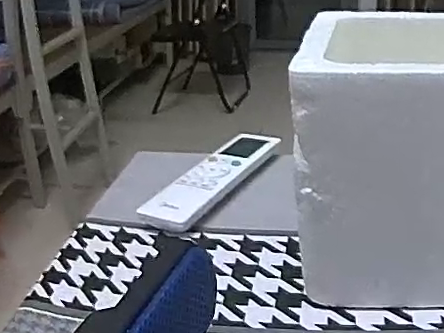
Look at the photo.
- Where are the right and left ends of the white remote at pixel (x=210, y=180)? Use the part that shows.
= (x=273, y=131) and (x=148, y=229)
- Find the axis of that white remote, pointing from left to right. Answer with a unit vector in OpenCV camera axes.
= (0.51, -0.38, 0.77)
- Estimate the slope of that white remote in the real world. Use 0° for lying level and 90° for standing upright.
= 0°
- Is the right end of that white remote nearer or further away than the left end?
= further away
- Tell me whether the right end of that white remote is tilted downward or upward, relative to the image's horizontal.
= up
